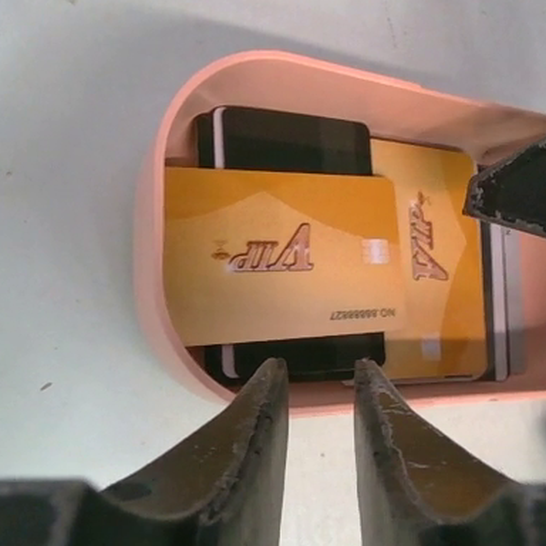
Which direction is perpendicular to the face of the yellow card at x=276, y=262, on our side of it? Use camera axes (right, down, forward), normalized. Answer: x=0.36, y=-0.13, z=-0.92
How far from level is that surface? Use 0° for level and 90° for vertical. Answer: 2°
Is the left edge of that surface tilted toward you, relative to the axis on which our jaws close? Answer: yes
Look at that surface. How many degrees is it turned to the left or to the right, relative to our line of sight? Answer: 22° to the right
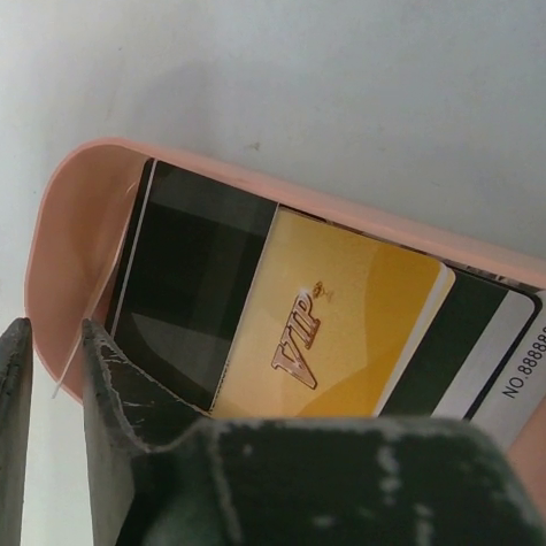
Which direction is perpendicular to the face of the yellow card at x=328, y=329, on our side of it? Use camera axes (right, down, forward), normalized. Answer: x=-0.35, y=0.17, z=-0.92
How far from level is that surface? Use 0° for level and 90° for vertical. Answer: 7°
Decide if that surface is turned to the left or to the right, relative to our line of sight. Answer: to the left
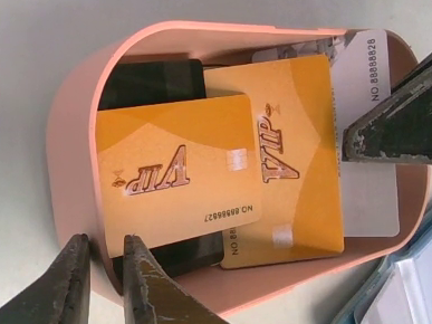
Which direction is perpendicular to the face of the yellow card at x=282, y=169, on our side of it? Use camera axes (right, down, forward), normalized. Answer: x=0.09, y=0.03, z=-1.00
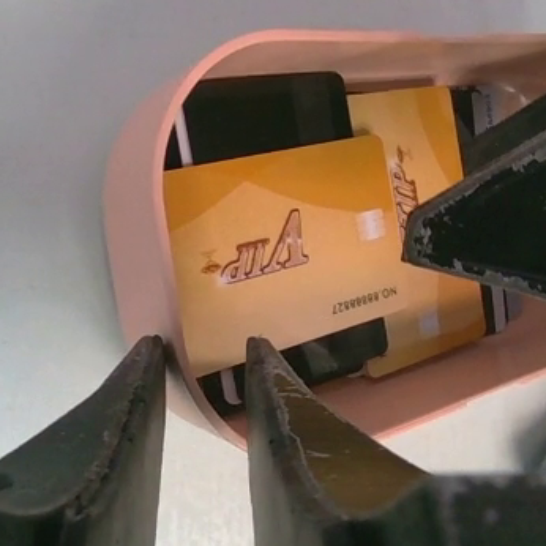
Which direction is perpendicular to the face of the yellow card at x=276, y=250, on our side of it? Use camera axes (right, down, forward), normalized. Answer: x=0.55, y=0.04, z=-0.84
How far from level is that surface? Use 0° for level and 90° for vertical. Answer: 2°
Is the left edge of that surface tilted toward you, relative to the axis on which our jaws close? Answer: yes
